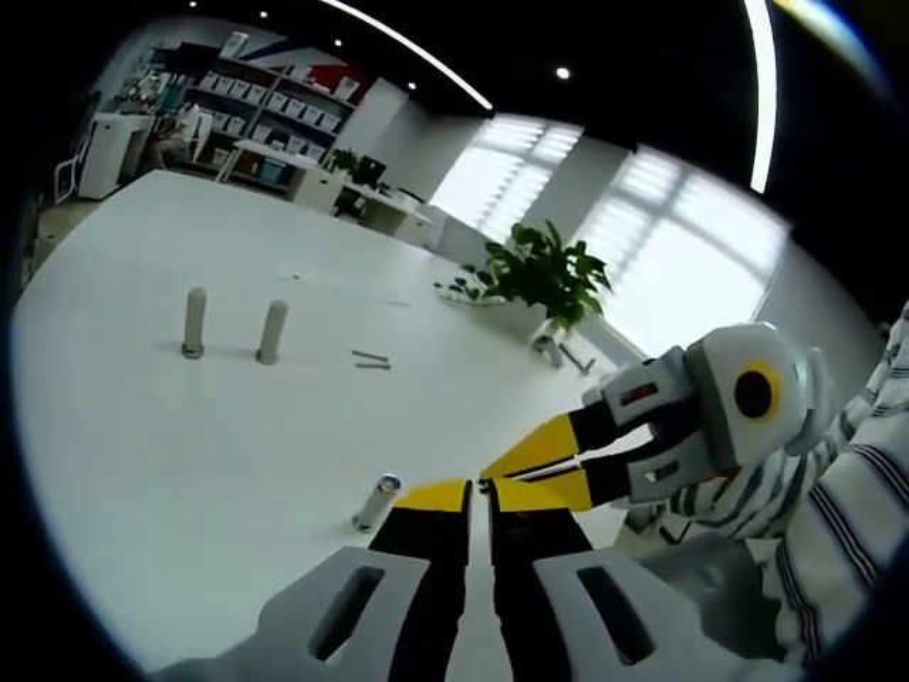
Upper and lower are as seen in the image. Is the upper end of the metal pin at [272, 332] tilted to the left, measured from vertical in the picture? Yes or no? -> no
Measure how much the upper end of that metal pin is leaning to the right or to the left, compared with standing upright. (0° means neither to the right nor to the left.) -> to the left by 1°
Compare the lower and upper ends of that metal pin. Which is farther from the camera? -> the lower end
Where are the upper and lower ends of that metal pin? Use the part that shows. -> [280, 300] and [265, 364]
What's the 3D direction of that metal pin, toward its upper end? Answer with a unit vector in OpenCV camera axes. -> (0.48, -0.81, -0.33)
